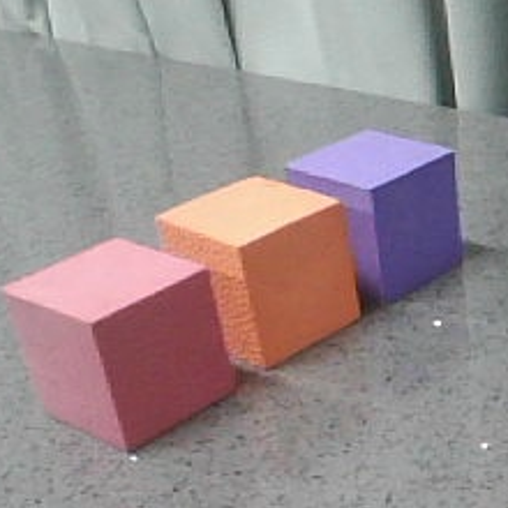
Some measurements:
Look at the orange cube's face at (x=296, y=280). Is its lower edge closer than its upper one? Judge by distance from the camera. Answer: no
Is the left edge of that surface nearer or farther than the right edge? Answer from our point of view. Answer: nearer
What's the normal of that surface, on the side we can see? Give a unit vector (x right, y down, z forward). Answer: (0.63, 0.19, -0.75)
